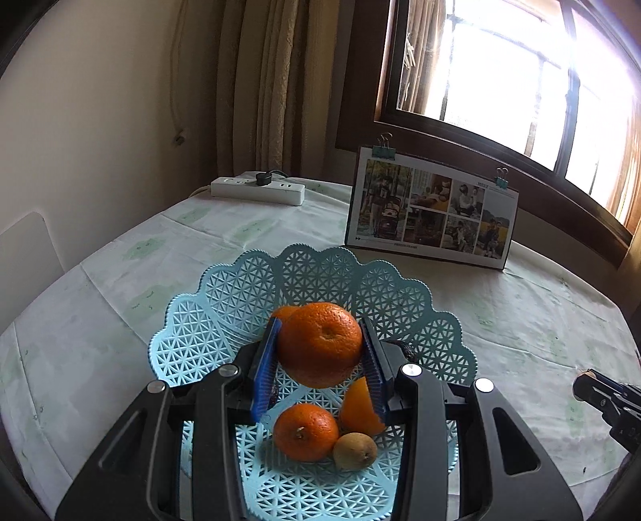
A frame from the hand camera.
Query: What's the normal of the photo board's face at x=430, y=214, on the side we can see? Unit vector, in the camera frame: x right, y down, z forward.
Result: [-0.02, 0.29, -0.96]
